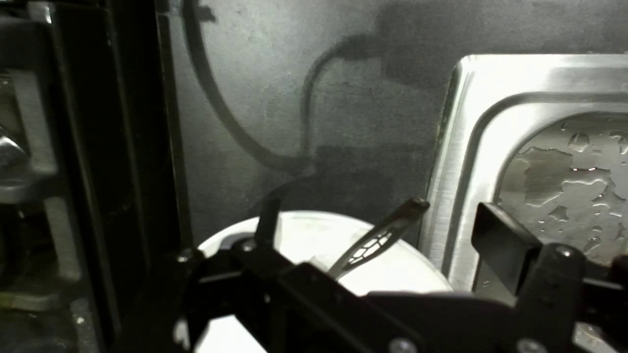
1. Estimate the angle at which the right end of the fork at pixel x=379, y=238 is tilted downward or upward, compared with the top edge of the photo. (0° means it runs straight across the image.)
38 deg up
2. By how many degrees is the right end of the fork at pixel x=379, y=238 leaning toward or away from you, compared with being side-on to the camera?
52 deg toward
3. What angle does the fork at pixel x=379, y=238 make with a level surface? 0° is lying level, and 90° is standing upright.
29 deg
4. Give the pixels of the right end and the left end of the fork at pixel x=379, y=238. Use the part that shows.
x=426, y=201 and x=331, y=276
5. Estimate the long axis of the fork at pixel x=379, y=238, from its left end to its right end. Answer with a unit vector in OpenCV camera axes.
(0.36, -0.53, -0.77)
